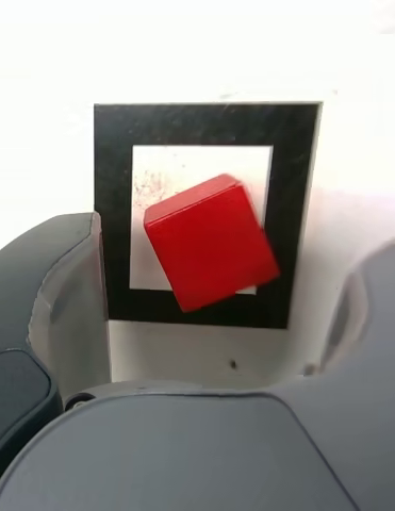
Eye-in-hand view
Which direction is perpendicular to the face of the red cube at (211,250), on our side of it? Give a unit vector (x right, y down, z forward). x=0.13, y=0.33, z=-0.93
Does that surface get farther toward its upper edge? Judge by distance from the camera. no
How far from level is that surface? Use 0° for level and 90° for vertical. 3°
